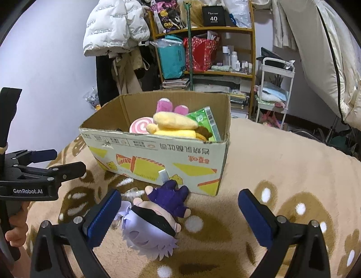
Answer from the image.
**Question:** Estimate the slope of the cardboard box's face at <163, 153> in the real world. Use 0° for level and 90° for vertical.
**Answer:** 89 degrees

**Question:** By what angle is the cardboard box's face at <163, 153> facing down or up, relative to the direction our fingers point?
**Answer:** down by 31 degrees

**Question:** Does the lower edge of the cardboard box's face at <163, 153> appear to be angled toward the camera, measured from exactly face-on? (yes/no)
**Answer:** no

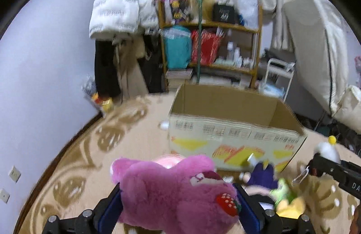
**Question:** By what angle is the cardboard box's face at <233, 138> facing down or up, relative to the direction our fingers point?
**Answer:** down by 33 degrees

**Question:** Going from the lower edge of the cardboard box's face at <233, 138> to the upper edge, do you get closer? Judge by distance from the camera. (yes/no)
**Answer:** yes

